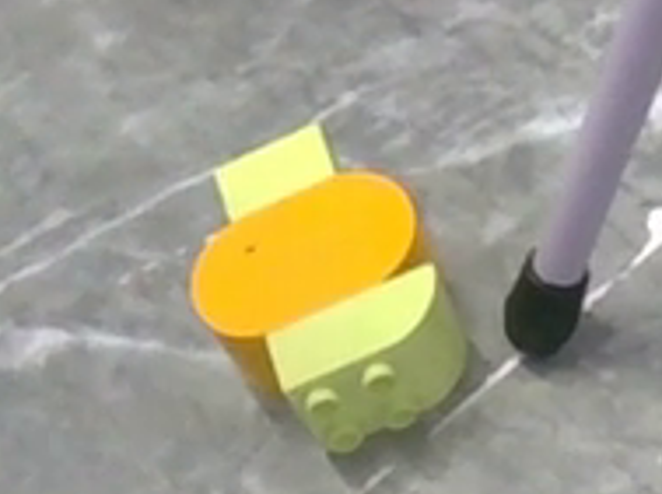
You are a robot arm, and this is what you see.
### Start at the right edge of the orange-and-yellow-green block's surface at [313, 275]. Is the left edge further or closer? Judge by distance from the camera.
Further.

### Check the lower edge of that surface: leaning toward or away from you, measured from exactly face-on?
Toward me.

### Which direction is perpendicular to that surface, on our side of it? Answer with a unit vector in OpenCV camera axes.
[-0.34, -0.57, -0.75]

